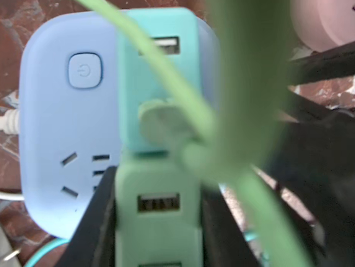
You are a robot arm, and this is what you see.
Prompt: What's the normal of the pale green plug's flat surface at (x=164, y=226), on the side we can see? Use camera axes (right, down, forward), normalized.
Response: (0.08, 0.25, -0.96)

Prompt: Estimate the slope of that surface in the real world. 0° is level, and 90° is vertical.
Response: 3°.

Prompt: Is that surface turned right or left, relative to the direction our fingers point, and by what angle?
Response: Right by 1°.

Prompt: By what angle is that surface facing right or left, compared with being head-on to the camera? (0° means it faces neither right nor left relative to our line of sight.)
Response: Right by 2°.

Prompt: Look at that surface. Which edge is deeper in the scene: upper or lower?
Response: The lower edge.

